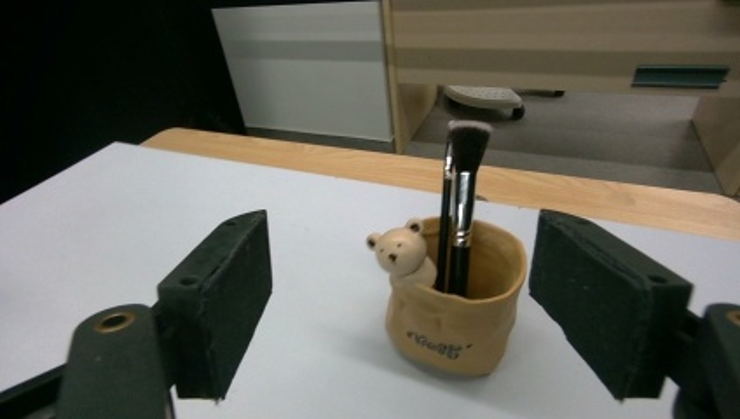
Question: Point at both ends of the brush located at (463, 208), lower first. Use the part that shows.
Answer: (457, 295) and (469, 121)

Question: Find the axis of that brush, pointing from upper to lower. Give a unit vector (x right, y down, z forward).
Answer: [-0.05, 1.00, 0.07]

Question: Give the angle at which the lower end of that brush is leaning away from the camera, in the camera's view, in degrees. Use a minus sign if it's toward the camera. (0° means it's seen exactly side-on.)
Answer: 3

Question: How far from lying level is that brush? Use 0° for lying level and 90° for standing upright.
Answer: 55°

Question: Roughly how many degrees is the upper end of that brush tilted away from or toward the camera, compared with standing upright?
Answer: away by 35°

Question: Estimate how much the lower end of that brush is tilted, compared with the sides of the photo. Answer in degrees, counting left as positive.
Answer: 4

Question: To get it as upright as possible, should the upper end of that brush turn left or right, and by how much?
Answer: turn it left by 1°

